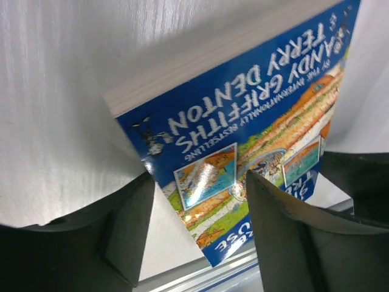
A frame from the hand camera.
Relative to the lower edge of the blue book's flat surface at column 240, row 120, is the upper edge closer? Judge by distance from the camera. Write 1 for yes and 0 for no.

1

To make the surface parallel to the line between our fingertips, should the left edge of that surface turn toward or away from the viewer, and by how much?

turn it 27° away from the viewer

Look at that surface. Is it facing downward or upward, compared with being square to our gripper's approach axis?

up

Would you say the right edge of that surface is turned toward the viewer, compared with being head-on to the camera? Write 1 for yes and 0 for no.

0

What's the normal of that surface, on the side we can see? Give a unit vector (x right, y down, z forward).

(0.44, 0.57, -0.70)

